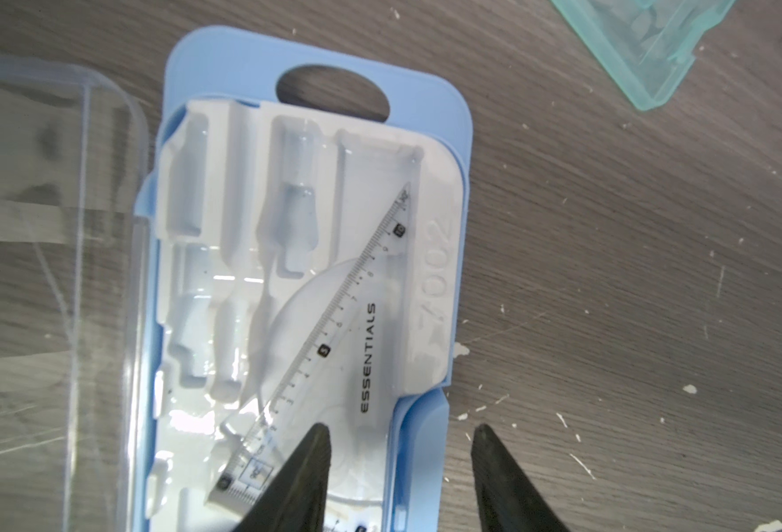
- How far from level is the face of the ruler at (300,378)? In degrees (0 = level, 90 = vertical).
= 4 degrees
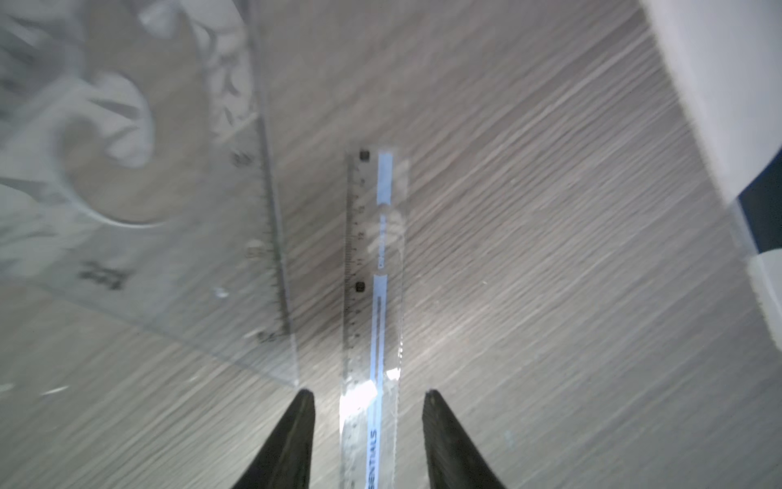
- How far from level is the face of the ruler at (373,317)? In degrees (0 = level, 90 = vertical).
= 0 degrees
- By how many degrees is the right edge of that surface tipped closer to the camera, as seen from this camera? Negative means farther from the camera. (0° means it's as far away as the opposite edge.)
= -5
